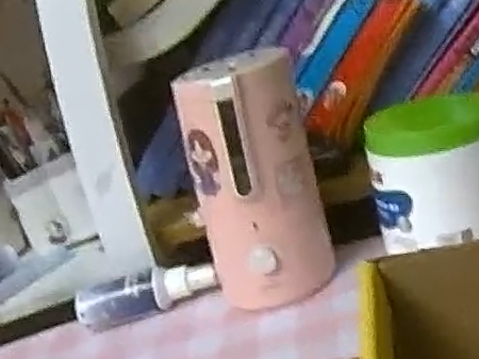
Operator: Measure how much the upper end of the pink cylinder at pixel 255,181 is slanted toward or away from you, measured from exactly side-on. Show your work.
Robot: Ends: upper 228,56; lower 289,306
Axis, lower to upper (right, down, forward): [-0.27, -0.93, -0.26]
Result: toward by 16°
